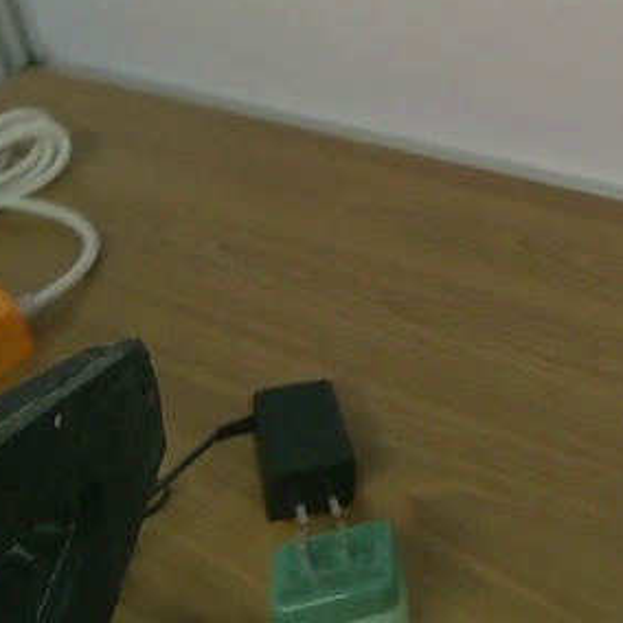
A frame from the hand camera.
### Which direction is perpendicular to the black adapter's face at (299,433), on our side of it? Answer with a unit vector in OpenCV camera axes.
(-0.05, -0.78, -0.62)

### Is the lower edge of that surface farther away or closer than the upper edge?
Closer.

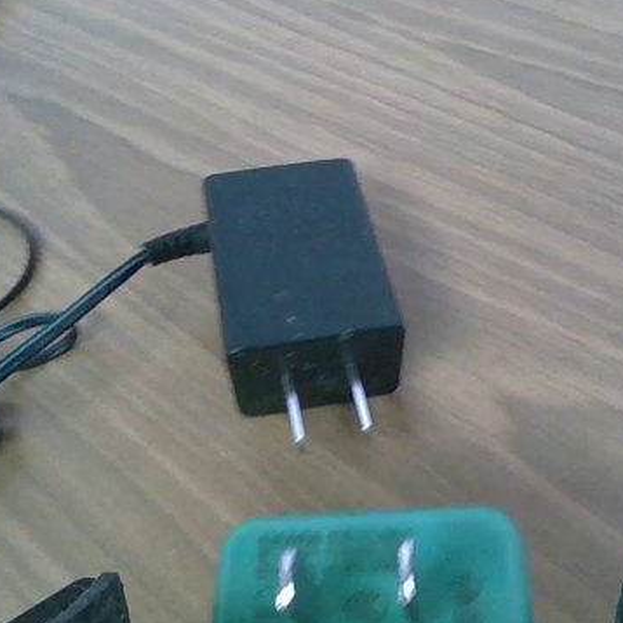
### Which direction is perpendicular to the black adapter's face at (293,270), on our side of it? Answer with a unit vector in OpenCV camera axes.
(-0.05, -0.62, -0.78)

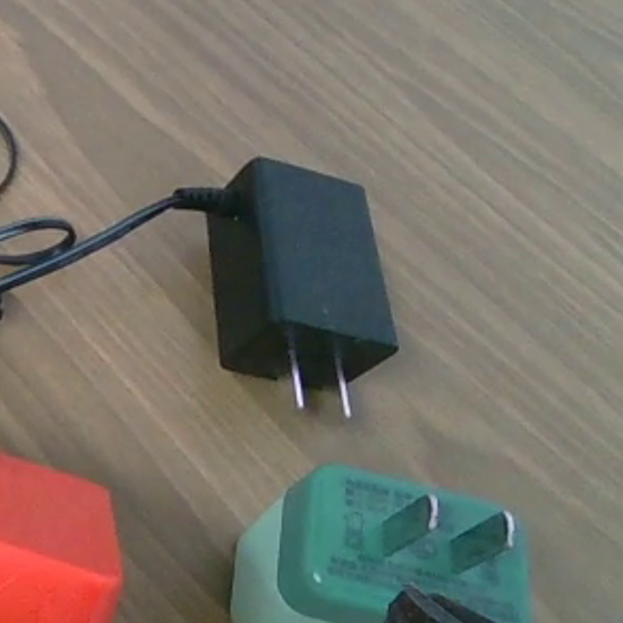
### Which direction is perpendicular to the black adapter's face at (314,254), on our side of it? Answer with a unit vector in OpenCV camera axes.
(0.51, -0.50, -0.70)

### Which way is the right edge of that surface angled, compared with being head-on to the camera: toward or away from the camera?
Away.

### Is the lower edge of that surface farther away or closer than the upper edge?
Closer.

